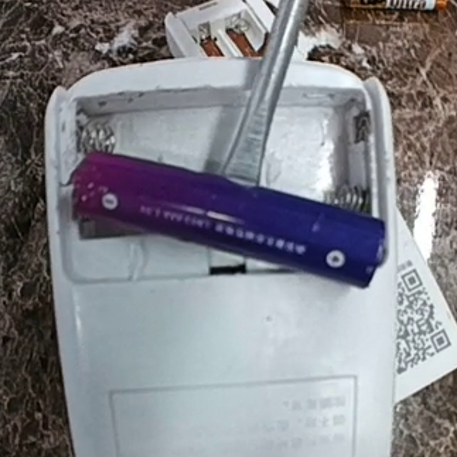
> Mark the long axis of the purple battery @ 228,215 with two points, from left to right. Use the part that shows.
72,179 and 383,259
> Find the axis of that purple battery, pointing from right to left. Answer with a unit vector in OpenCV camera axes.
(-0.97, -0.25, 0.07)
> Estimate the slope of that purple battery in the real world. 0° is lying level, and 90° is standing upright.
2°.
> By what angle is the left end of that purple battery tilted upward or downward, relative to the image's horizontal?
Up by 14°.
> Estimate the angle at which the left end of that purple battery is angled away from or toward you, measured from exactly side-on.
Away by 5°.
